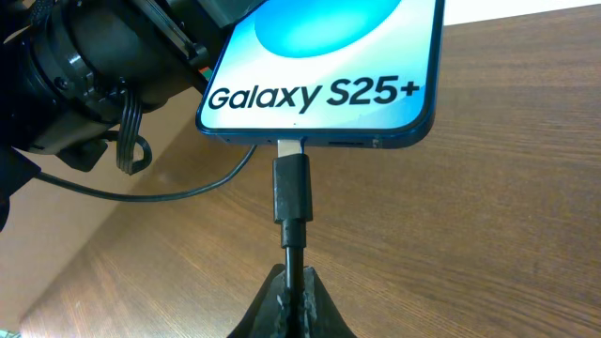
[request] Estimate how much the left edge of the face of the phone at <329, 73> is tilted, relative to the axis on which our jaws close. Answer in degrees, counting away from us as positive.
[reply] 23
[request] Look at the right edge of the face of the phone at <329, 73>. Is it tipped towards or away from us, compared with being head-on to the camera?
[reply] towards us
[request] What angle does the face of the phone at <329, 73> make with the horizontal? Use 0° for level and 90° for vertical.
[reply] 17 deg
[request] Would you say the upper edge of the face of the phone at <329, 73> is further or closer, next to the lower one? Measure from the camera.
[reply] further
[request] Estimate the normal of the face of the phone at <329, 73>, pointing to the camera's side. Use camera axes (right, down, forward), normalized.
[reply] [-0.38, -0.37, -0.85]
